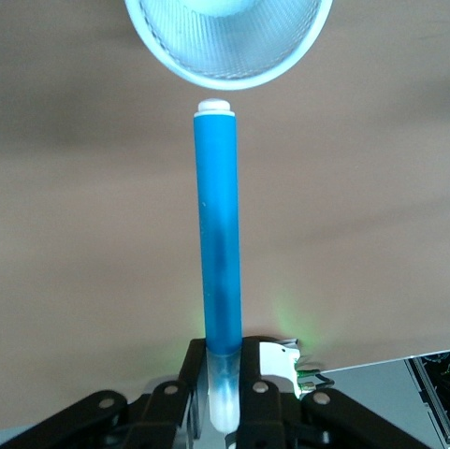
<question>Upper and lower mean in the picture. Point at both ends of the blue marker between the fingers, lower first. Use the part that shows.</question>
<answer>(224,355) and (213,99)</answer>
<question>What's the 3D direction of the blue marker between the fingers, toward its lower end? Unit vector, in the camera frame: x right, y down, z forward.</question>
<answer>(0.03, 0.96, 0.27)</answer>
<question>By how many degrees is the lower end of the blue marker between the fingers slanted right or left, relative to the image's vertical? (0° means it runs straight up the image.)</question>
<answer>2 degrees right</answer>
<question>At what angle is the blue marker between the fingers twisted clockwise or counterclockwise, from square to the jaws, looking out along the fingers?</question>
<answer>0 degrees</answer>
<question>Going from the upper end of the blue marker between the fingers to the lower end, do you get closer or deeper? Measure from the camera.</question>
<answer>Deeper</answer>
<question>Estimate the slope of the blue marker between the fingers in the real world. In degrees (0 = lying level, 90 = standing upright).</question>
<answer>32 degrees</answer>
